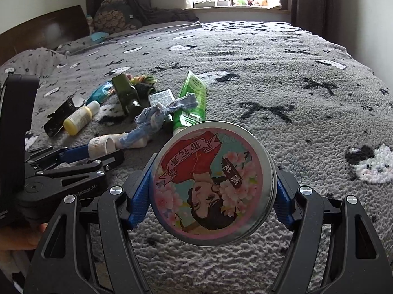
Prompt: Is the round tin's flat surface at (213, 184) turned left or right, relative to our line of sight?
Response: Left.

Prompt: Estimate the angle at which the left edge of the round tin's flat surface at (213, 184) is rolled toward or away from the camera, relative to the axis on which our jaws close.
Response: 19 deg away.

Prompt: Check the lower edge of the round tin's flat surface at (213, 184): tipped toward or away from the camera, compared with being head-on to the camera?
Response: Toward.

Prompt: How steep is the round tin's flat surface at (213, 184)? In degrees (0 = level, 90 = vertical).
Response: 24 deg.

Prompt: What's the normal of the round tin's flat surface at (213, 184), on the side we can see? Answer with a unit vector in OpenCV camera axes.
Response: [-0.38, -0.35, -0.86]

